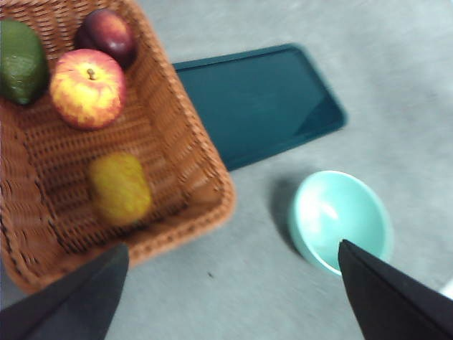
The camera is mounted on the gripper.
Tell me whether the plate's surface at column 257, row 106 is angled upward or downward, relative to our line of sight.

Up

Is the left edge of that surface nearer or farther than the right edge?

Nearer

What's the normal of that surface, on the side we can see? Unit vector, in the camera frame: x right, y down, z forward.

(0.31, -0.40, -0.86)

